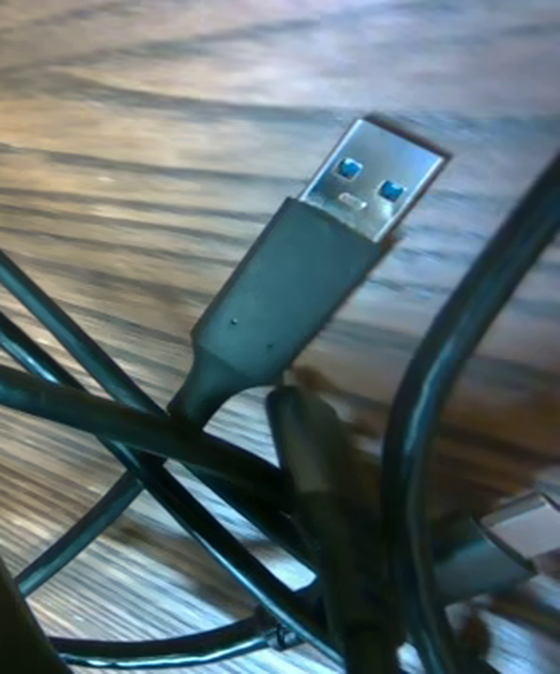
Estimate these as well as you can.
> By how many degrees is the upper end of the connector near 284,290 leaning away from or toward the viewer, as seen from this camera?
13 degrees toward
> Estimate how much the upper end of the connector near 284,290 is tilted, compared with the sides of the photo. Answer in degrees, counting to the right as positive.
39
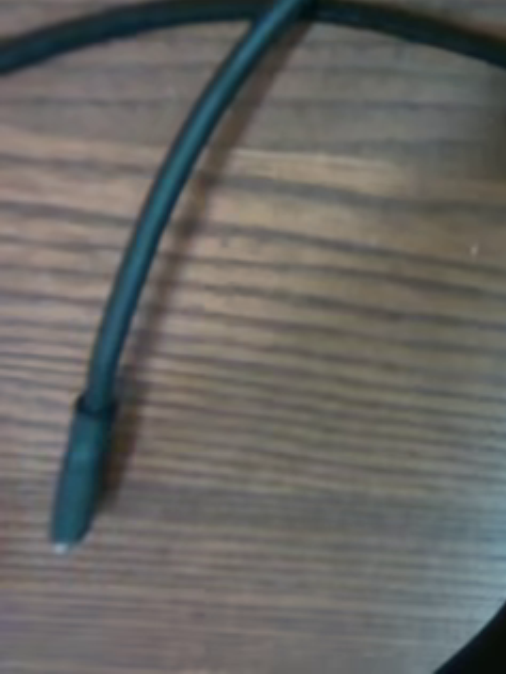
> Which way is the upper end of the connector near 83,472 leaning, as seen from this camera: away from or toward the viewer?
Toward
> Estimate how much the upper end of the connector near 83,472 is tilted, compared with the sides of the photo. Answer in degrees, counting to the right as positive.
12
